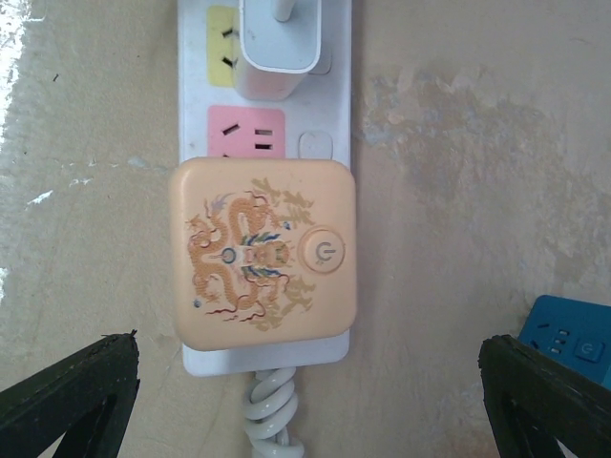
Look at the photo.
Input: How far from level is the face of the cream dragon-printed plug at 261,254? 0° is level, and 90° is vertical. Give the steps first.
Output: Normal (right, down, forward): (0.30, 0.02, -0.95)
Up: (0.30, 0.00, -0.95)
Result: 1°.
